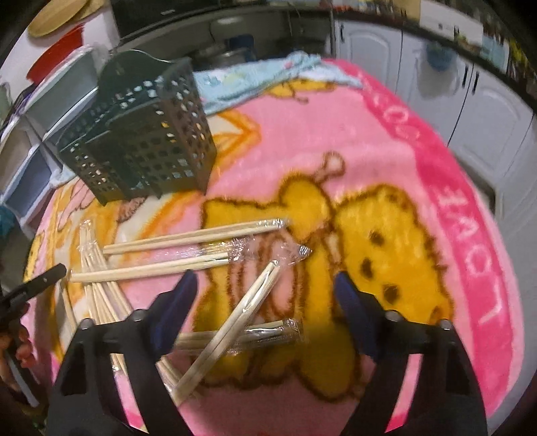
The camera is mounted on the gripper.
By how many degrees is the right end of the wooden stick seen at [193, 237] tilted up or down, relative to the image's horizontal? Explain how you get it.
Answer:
Ends: right [286, 222]; left [103, 250]
Result: 9° up
